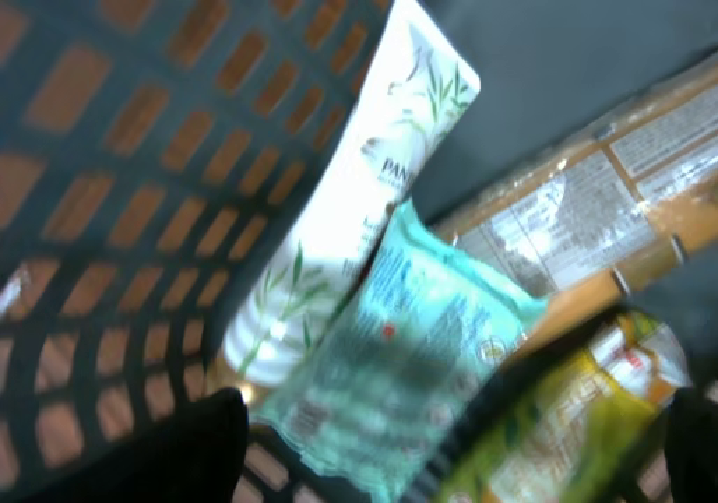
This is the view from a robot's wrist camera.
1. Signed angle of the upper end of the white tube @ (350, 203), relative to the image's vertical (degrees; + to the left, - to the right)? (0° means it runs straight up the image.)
-30
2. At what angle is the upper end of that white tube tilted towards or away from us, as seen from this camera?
towards by 5°
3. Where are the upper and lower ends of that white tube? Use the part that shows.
(453, 28) and (247, 380)
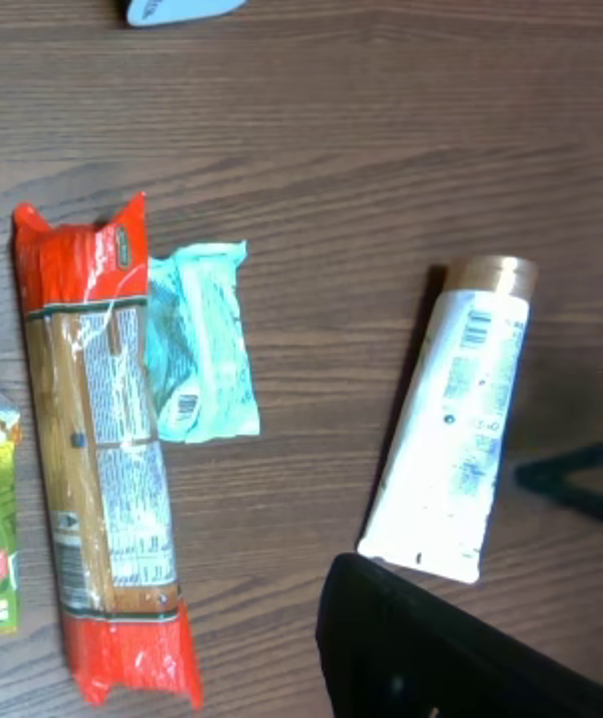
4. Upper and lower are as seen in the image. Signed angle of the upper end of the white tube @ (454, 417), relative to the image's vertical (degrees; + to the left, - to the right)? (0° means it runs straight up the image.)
-13
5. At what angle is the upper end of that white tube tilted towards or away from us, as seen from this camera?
away by 1°
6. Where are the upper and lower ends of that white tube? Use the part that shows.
(492, 256) and (417, 572)
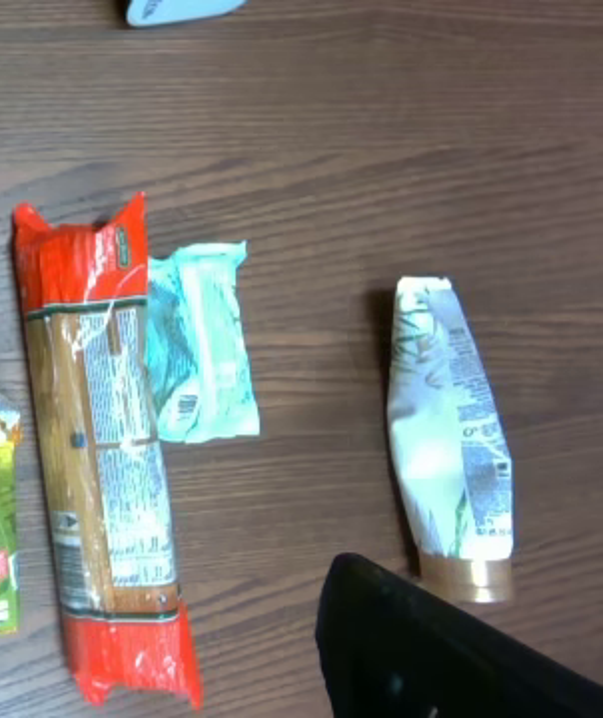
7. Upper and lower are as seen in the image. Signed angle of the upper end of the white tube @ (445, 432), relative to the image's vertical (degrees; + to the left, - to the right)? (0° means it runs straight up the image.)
10
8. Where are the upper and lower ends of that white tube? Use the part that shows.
(417, 275) and (476, 601)
